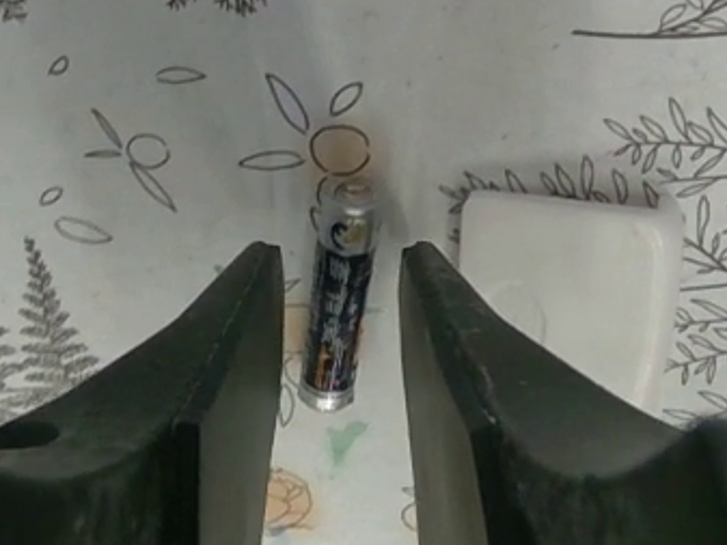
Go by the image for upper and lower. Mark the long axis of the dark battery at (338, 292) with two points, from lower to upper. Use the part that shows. (324, 410) and (352, 177)
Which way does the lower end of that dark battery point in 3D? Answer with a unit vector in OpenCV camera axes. (-0.12, 0.90, 0.41)
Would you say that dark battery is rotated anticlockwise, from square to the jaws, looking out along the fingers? nope
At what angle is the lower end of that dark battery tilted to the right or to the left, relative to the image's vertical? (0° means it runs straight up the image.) 7 degrees left
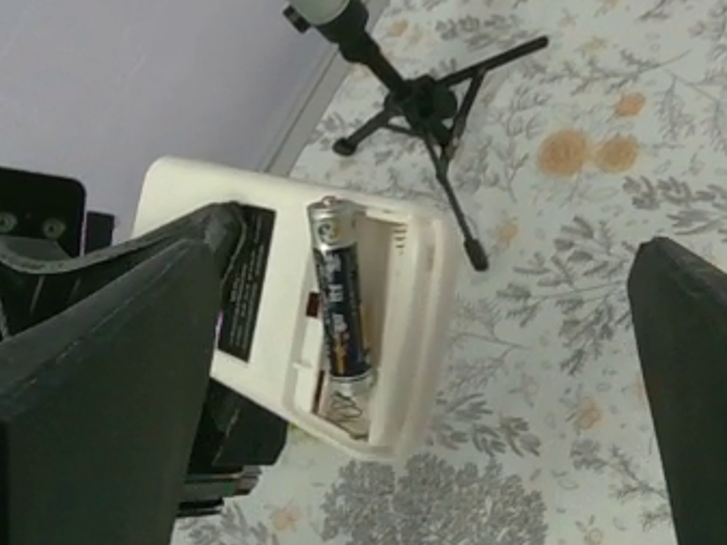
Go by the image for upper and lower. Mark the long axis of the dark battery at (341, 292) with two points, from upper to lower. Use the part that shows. (331, 196) and (351, 390)
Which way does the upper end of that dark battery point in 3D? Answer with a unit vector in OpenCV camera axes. (-0.10, -0.97, -0.23)
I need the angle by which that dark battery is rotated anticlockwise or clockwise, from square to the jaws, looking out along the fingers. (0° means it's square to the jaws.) 6 degrees anticlockwise
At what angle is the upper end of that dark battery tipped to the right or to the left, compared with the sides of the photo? 6 degrees left
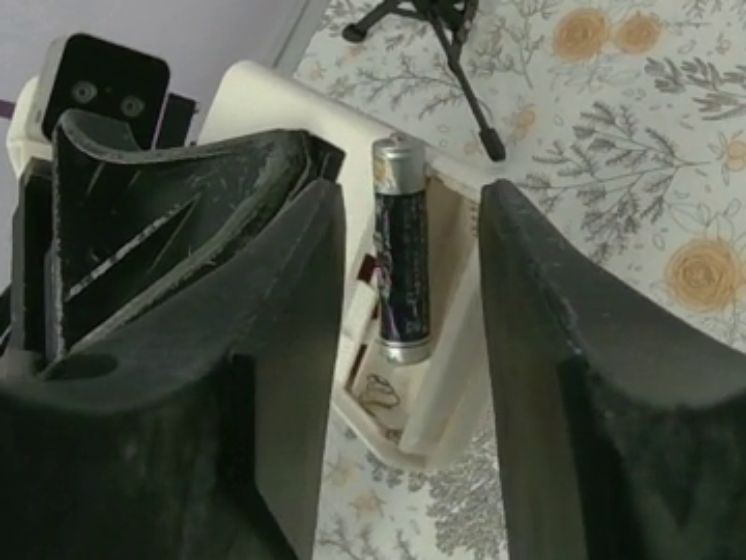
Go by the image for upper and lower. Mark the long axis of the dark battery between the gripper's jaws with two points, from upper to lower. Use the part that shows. (399, 133) and (403, 364)
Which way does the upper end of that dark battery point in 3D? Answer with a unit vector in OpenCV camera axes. (-0.02, -0.99, -0.12)
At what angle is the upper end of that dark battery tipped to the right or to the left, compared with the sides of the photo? 1 degree left
